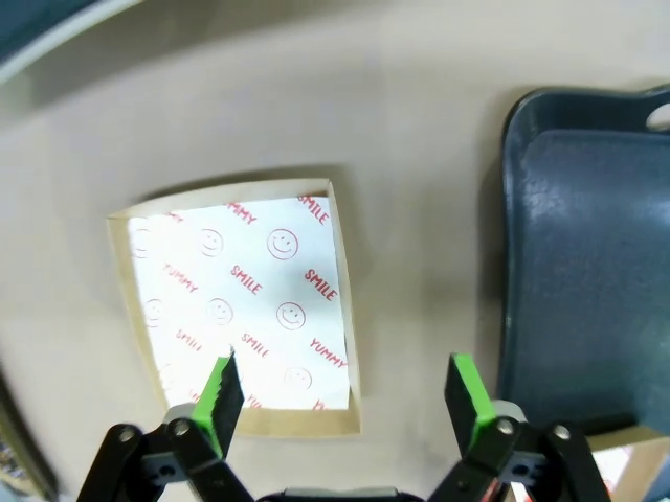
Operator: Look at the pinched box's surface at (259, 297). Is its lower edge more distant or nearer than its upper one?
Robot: more distant
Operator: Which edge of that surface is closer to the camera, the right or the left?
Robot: right
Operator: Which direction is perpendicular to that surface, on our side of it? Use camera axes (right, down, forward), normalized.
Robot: (-0.11, 0.27, -0.96)
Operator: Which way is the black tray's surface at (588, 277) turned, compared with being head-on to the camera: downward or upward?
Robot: down
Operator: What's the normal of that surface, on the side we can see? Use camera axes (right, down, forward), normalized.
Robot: (-0.13, 0.24, -0.96)
